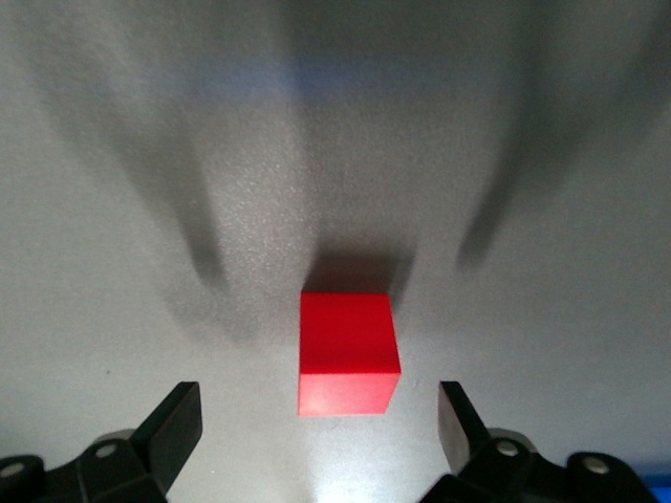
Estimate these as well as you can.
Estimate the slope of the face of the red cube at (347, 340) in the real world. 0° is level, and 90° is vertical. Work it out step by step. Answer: Normal (right, down, forward): x=0.10, y=-0.66, z=-0.74
Up: x=0.04, y=0.73, z=-0.68
Result: 88 degrees
